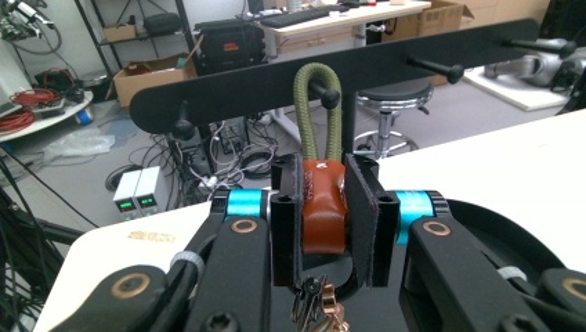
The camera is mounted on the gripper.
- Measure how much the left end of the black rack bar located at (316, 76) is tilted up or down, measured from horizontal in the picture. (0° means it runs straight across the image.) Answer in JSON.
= {"direction": "down", "degrees": 11}
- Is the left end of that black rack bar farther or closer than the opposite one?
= closer
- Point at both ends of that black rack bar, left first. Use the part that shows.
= (130, 114) and (538, 31)
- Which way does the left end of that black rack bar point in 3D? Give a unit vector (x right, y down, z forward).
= x=-0.95, y=0.24, z=-0.18
